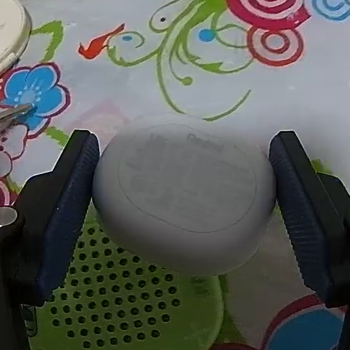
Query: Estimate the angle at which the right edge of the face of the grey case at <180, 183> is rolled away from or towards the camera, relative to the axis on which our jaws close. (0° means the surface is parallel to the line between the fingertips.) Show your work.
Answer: Normal (right, down, forward): [0.03, -0.44, -0.90]
Line between the fingertips: [1.00, 0.01, -0.02]
Result: 2 degrees away from the camera
